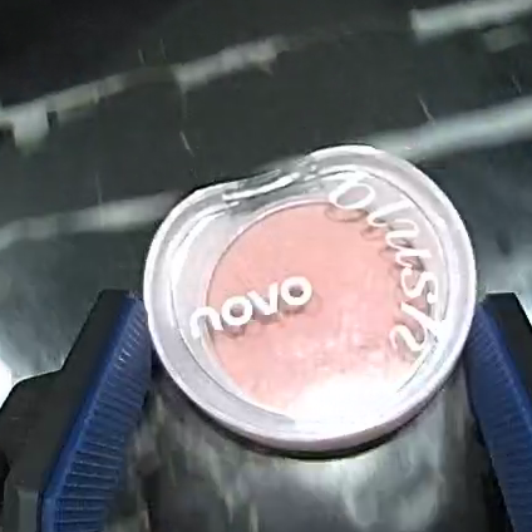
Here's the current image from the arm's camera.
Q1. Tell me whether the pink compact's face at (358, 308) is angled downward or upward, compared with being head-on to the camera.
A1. up

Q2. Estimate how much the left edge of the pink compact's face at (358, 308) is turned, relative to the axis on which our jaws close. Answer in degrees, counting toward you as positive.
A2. -5

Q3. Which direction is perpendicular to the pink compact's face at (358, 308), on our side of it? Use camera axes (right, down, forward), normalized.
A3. [-0.13, -0.32, -0.94]

